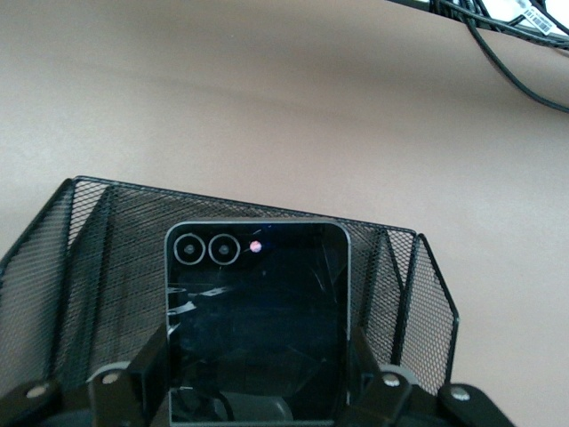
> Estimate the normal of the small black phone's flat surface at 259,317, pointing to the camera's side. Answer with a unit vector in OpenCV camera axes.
[0.05, -0.01, -1.00]
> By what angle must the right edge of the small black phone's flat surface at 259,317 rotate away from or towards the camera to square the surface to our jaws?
Turn it towards the camera by 3°
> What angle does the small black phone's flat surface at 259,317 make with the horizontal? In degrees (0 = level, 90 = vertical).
8°
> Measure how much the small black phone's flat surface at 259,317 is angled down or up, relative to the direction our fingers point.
Up by 7°
